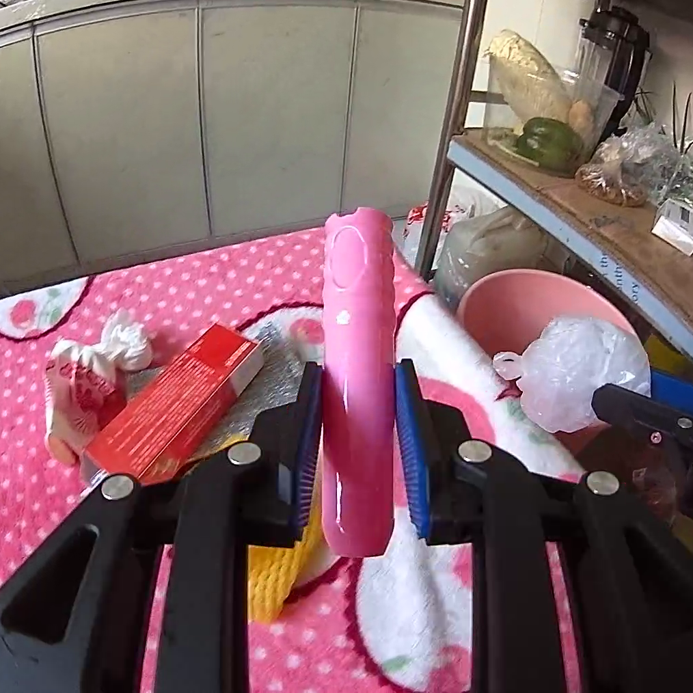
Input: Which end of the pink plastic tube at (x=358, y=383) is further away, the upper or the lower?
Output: the upper end
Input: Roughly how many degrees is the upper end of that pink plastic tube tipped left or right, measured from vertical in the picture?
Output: 0°
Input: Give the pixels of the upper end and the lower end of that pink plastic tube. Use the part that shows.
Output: (x=358, y=208) and (x=357, y=556)
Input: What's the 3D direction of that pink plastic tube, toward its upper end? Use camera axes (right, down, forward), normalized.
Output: [0.01, -0.97, 0.24]
